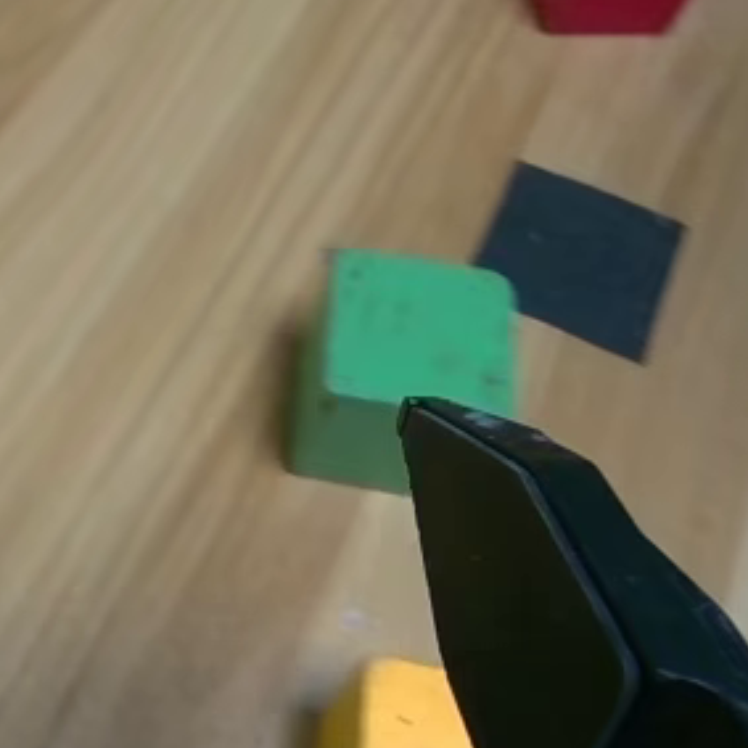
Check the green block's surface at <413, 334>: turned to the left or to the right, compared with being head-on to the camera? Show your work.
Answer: Normal (right, down, forward): x=0.20, y=-0.51, z=-0.83
Result: to the right
